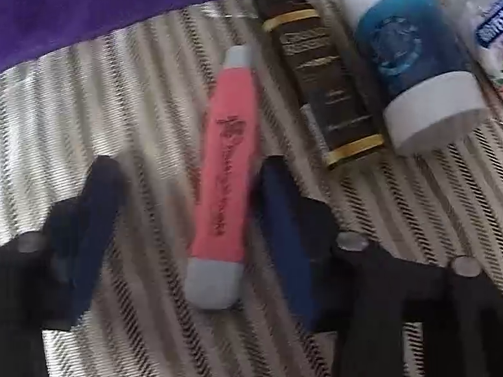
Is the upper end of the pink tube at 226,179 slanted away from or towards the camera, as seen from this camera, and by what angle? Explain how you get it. Ends: upper 241,46; lower 206,310
Axis, lower to upper (right, down, forward): (0.10, -0.97, 0.22)
Result: away from the camera by 16°
